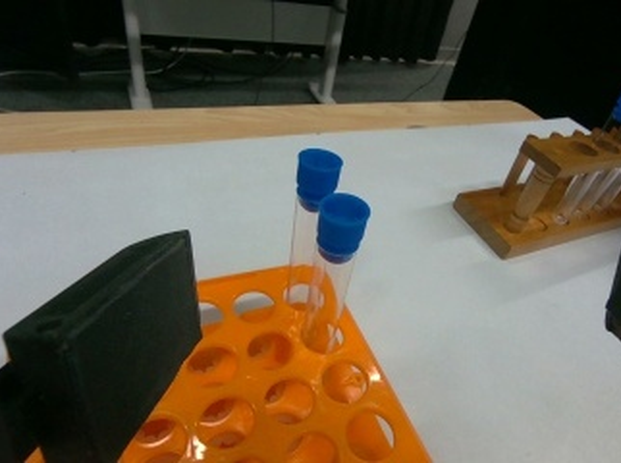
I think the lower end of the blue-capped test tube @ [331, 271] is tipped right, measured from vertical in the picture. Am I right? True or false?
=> False.
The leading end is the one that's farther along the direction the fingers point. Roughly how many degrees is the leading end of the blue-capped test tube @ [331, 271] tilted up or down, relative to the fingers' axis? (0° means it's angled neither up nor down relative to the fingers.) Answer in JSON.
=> {"direction": "down", "degrees": 67}
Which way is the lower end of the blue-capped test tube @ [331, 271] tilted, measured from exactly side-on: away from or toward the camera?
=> Away.
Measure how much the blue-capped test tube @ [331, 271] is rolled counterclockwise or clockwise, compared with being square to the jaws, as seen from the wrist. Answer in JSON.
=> {"direction": "clockwise", "degrees": 12}
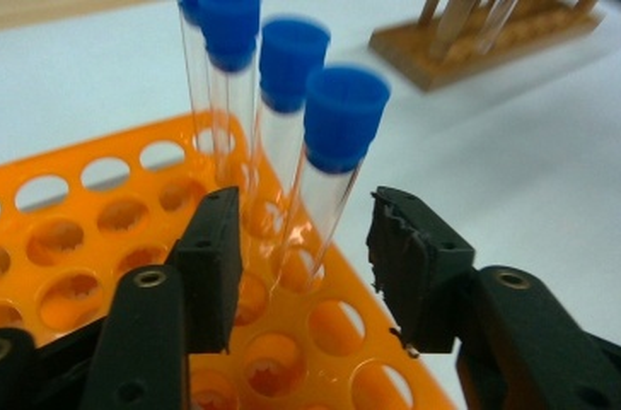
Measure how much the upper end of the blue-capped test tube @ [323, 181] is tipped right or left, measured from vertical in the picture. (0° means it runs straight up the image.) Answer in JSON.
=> {"direction": "right", "degrees": 15}
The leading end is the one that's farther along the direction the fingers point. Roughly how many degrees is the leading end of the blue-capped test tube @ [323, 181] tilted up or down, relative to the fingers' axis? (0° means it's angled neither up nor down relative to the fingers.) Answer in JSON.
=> {"direction": "down", "degrees": 55}
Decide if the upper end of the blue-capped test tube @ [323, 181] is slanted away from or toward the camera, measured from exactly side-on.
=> Toward.
